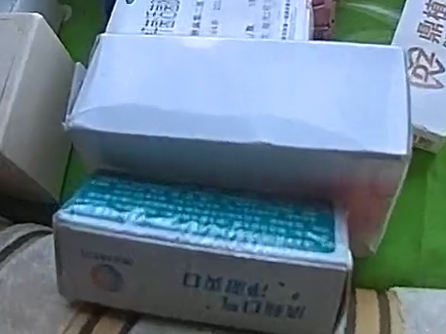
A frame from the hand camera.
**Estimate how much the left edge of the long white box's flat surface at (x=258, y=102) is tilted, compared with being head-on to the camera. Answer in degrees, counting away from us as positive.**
3

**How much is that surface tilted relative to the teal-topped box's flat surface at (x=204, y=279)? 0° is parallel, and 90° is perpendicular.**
44°.

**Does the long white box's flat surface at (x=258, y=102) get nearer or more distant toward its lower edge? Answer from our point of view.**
Nearer.

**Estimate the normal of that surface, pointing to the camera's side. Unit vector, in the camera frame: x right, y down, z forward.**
[-0.10, -0.38, -0.92]

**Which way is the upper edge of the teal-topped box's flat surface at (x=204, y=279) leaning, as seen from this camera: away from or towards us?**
Towards.

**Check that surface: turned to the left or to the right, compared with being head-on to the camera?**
Left.

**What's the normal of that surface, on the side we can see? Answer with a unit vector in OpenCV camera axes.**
[-0.14, 0.36, -0.92]

